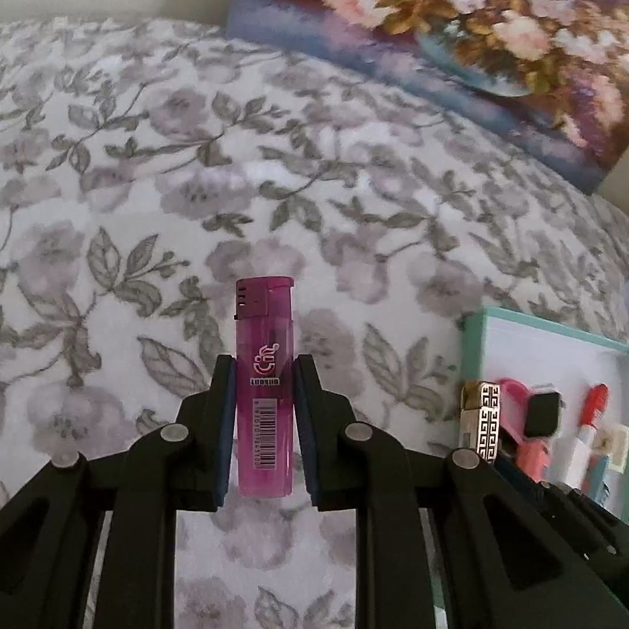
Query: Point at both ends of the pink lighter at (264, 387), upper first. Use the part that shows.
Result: (261, 276) and (267, 497)
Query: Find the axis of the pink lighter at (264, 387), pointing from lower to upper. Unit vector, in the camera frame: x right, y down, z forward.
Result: x=-0.04, y=-1.00, z=0.02
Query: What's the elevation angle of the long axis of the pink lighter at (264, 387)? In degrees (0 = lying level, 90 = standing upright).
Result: 16°
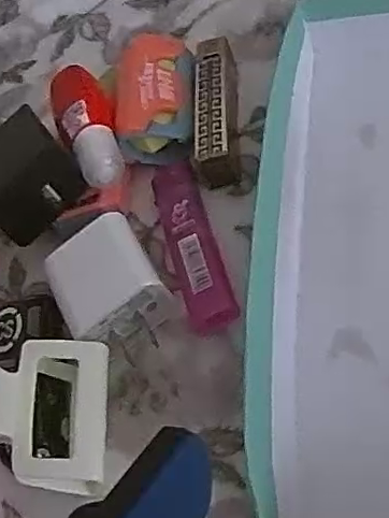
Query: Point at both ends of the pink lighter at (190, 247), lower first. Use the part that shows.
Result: (215, 331) and (167, 163)
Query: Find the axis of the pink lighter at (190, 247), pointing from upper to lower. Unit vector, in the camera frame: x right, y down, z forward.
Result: x=0.24, y=0.77, z=-0.59
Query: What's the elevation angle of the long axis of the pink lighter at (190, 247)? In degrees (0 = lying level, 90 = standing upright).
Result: 1°
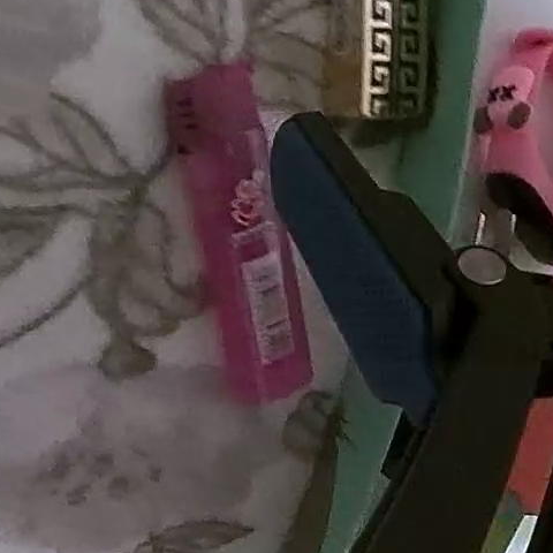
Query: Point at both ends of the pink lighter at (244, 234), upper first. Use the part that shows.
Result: (205, 67) and (275, 399)
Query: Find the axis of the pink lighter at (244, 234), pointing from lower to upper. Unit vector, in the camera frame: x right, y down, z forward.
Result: x=-0.20, y=-0.90, z=-0.40
